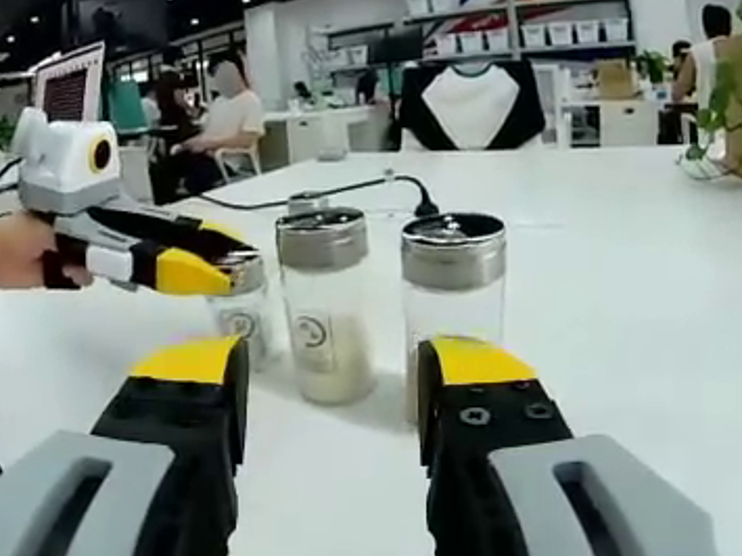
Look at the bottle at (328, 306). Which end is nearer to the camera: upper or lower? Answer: Upper
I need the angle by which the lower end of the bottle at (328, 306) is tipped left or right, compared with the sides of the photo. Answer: Right by 4°
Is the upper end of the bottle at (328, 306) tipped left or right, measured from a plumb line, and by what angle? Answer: Right by 3°
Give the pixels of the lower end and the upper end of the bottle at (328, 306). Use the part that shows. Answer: (335, 403) and (321, 208)
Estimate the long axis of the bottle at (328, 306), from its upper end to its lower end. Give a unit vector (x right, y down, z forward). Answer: [0.04, 0.92, 0.38]
